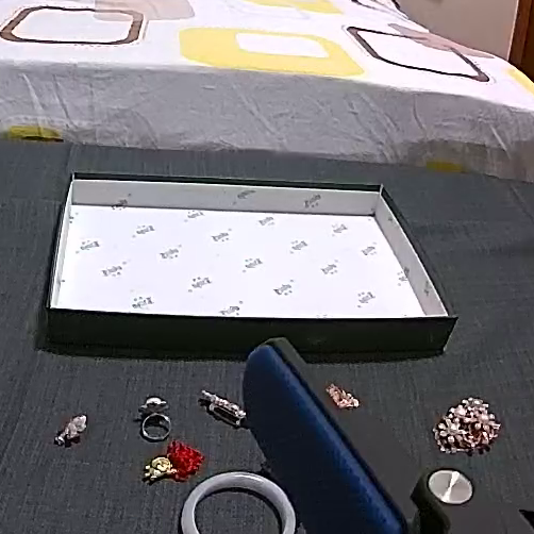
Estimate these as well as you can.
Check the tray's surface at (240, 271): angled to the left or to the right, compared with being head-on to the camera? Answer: right
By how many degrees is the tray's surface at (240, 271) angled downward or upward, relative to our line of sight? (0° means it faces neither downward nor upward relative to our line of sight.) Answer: 54 degrees up
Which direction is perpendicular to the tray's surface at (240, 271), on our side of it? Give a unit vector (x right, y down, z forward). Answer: x=0.18, y=-0.80, z=-0.57
